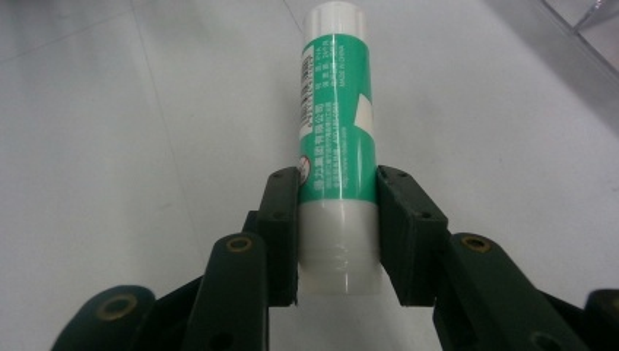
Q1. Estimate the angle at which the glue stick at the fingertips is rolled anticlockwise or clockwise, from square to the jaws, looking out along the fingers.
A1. Anticlockwise by 1 degree.

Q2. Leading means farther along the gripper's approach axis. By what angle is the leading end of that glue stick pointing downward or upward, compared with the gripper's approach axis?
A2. Upward by 55 degrees.

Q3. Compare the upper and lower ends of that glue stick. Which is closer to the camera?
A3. The lower end.

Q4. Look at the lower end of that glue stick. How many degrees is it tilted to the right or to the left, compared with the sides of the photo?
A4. To the right by 2 degrees.

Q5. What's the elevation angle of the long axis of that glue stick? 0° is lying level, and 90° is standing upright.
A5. 3 degrees.

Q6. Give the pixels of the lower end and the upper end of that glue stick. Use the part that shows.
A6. x=343, y=293 and x=331, y=2

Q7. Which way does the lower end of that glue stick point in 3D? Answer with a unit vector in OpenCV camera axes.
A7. [0.01, 0.96, -0.29]

